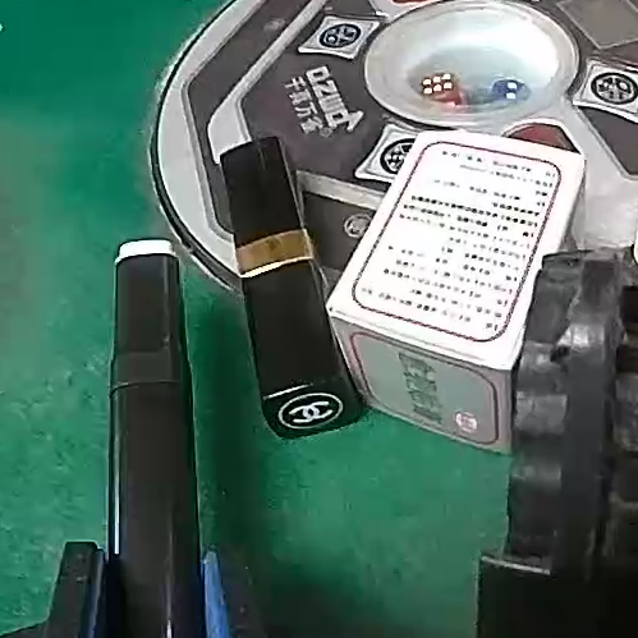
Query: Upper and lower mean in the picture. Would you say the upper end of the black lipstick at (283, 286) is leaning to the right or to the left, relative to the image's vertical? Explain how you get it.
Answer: Ends: upper (254, 138); lower (308, 436)
Result: to the left
